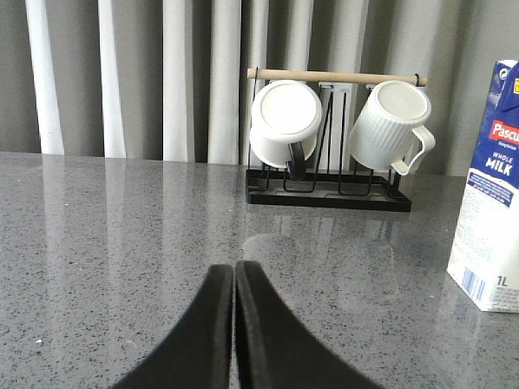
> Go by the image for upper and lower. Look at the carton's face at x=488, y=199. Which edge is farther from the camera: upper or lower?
Upper.
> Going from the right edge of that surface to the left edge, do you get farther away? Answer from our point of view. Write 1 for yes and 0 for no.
1
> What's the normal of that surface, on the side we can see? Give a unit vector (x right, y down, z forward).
(-0.99, -0.11, -0.13)
